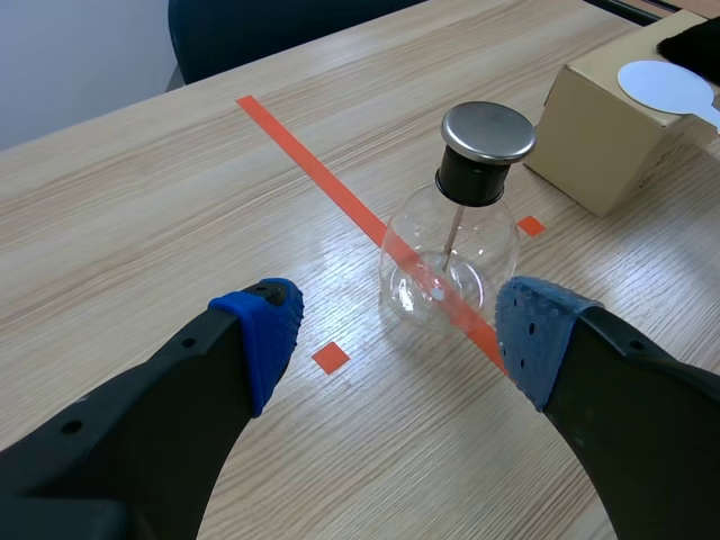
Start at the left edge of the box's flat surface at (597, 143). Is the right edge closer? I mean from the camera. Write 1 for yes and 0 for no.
1

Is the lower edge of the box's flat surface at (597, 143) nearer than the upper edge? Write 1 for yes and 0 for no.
0

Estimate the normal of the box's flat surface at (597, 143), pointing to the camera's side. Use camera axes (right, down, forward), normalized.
x=-0.80, y=0.46, z=-0.39

